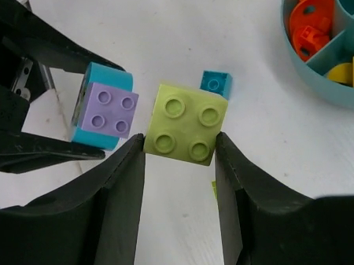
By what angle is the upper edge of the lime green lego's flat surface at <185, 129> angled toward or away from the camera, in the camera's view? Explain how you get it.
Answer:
Normal (right, down, forward): x=0.06, y=0.23, z=-0.97
Result: toward by 13 degrees
